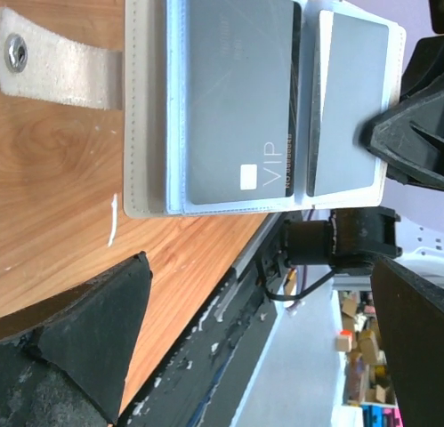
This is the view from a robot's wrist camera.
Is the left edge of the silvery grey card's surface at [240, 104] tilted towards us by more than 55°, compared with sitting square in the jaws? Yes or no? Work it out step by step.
Normal (right, down, forward): (0.57, 0.16, -0.81)
Line between the fingertips: (1.00, 0.01, -0.10)
Result: No.
